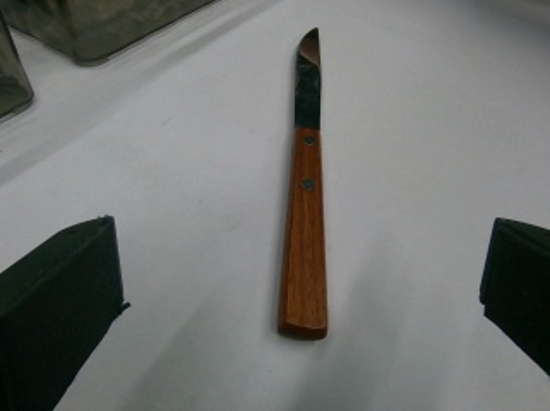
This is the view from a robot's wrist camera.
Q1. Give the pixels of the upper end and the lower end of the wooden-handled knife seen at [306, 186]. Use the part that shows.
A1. [308, 28] and [303, 338]

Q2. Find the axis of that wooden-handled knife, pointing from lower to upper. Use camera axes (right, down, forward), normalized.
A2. (0.07, -0.77, 0.64)

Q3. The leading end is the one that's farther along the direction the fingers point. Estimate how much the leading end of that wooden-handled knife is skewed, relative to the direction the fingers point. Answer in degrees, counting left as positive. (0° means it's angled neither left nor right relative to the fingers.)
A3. -5

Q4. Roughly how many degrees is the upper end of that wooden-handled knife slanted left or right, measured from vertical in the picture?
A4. 1 degree right

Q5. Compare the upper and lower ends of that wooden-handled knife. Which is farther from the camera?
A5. upper

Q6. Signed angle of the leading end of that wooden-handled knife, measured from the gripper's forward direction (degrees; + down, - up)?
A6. -33

